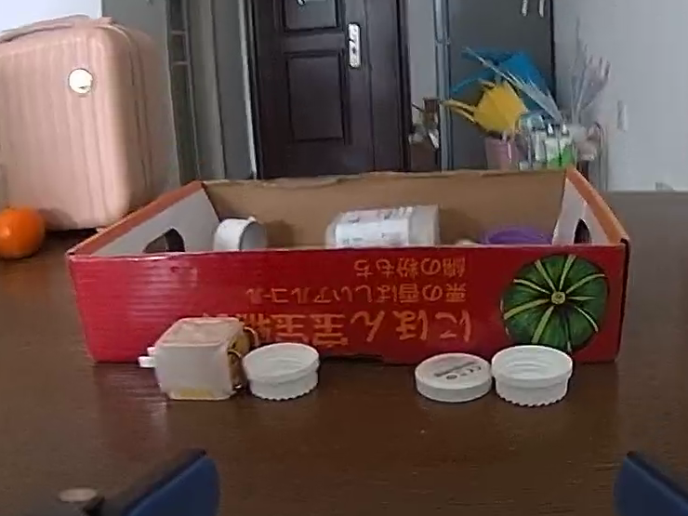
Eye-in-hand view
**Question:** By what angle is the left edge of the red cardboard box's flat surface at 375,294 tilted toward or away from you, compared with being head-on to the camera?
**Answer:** Away from me by 8°

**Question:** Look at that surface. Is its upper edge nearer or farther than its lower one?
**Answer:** Nearer

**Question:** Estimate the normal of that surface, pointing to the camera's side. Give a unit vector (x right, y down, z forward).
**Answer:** (-0.17, 0.33, -0.93)

